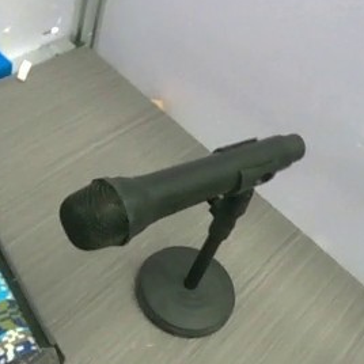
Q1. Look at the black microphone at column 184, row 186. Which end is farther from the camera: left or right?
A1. The right end.

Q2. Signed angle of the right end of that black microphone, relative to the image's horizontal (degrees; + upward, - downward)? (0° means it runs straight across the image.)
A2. 20

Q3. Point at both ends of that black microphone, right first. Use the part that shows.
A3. column 304, row 144 and column 63, row 230

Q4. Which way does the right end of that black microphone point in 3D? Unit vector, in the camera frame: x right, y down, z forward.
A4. [0.73, -0.26, 0.63]

